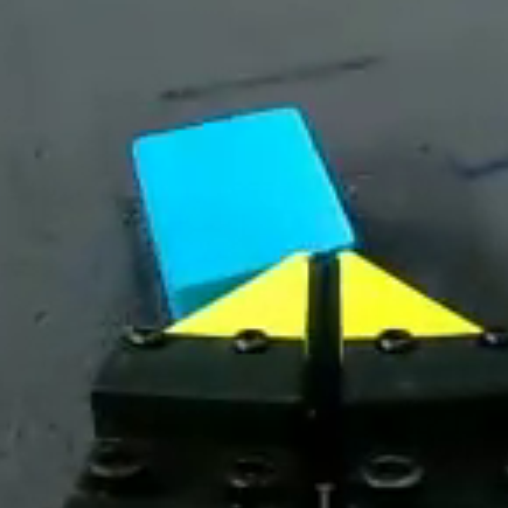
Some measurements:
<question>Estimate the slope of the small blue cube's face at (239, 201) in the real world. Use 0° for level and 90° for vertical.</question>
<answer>2°</answer>
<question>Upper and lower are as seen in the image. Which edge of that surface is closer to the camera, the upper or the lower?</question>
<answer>the lower edge</answer>
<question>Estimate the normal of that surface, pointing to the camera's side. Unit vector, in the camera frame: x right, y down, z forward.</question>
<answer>x=-0.04, y=-0.45, z=-0.89</answer>
